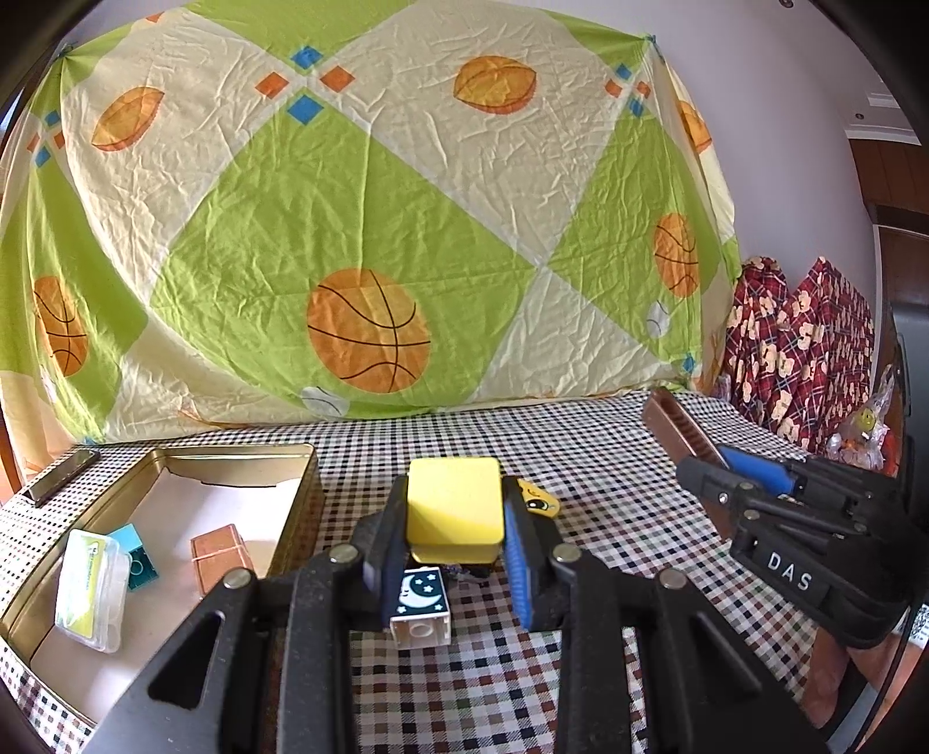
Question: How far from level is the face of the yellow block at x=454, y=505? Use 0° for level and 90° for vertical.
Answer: 38°

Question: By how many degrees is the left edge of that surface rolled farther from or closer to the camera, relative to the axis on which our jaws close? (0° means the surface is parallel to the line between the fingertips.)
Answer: Farther by 2°

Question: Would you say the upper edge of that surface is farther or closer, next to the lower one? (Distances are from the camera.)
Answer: Farther

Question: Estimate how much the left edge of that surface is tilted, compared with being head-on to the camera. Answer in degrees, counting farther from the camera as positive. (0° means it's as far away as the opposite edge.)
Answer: 2

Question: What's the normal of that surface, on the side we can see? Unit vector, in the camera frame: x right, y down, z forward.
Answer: (-0.01, -0.60, -0.80)

